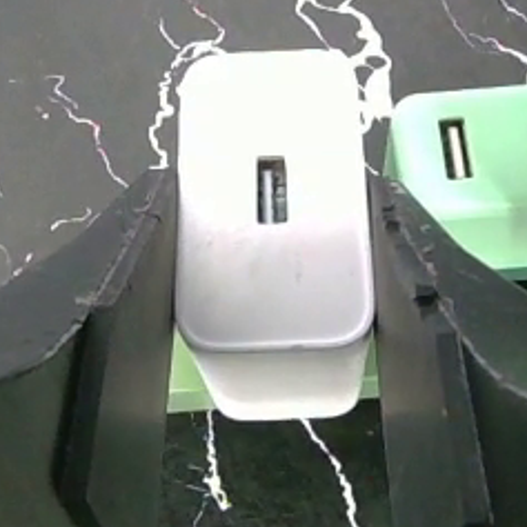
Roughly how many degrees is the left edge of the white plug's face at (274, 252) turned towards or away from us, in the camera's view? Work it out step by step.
Normal (right, down, forward): x=-0.01, y=-0.34, z=-0.94
Result: 0 degrees
